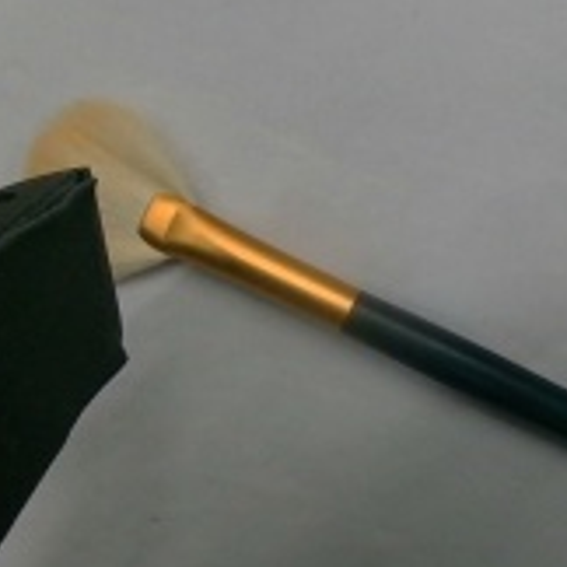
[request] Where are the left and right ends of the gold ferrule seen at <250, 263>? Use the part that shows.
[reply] <144, 212> and <351, 310>
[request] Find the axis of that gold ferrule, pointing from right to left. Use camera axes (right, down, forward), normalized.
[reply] x=-0.89, y=-0.43, z=0.16
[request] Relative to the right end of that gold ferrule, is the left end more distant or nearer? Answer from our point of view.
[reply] more distant
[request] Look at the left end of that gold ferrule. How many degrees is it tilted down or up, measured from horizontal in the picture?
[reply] up by 25 deg
